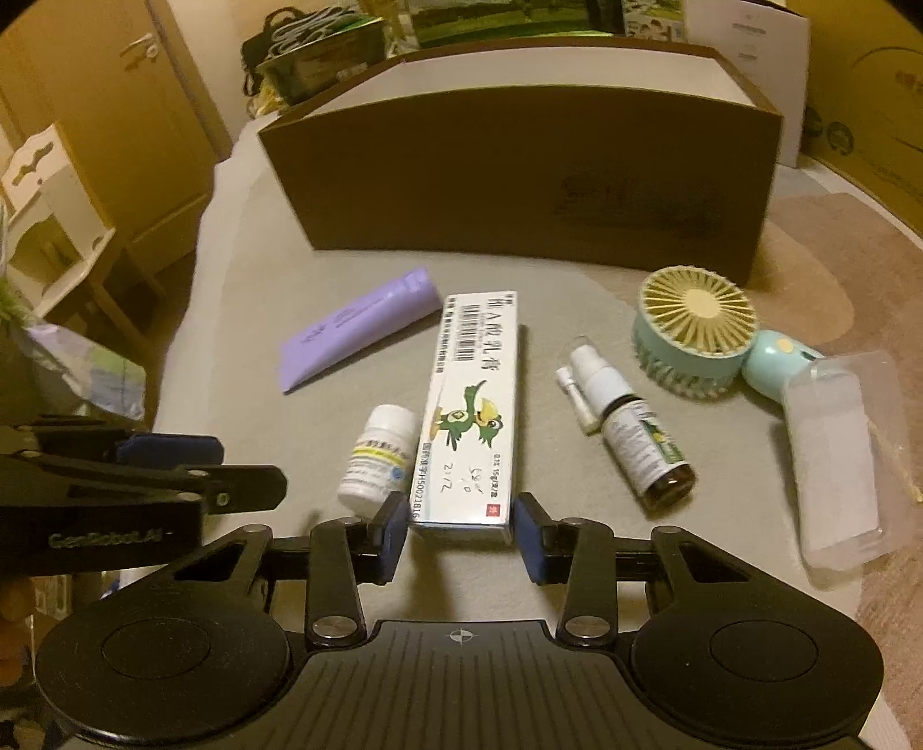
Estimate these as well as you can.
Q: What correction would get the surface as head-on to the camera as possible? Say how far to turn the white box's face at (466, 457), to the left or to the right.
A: Turn it 12 deg right
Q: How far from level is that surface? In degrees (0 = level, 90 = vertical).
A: 1 deg
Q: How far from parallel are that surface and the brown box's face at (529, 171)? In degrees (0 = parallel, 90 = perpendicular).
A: 89 deg
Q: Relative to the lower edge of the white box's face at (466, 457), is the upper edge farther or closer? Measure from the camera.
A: Farther
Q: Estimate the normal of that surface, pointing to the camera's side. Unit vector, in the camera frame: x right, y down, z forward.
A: (-0.19, -0.62, -0.76)
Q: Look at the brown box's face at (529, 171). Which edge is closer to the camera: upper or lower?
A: Upper
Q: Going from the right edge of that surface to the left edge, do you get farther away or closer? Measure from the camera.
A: Farther away
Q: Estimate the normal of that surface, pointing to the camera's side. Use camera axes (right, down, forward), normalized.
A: (-0.34, 0.78, -0.53)
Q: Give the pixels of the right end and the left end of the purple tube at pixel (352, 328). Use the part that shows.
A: (433, 283) and (274, 377)
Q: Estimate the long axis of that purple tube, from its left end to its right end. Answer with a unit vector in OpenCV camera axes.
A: (0.88, -0.46, -0.09)
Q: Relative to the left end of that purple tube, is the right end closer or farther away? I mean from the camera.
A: Closer
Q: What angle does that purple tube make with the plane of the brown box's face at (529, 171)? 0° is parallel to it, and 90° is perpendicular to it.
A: 38 deg
